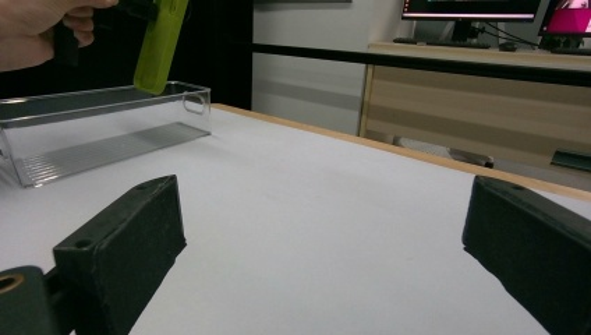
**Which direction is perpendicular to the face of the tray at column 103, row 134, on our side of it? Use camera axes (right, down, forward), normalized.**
(0.82, 0.27, -0.51)

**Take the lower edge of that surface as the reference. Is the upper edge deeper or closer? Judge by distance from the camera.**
closer

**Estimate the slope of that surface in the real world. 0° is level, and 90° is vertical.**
90°

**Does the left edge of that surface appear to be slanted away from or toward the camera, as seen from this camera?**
toward the camera

